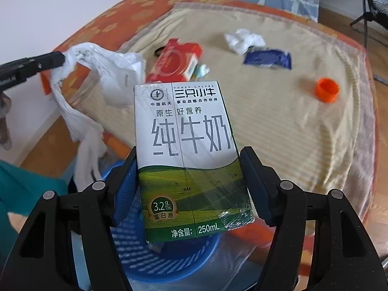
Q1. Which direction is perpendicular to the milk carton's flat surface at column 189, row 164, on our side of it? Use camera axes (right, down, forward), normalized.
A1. x=0.13, y=-0.33, z=-0.93

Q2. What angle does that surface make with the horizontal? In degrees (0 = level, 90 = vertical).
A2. 16 deg

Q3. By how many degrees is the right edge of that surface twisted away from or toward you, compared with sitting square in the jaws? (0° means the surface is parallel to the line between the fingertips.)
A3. 7 deg away from me

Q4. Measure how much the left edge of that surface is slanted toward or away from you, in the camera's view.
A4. 7 deg toward me

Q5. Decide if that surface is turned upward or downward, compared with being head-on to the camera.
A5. upward

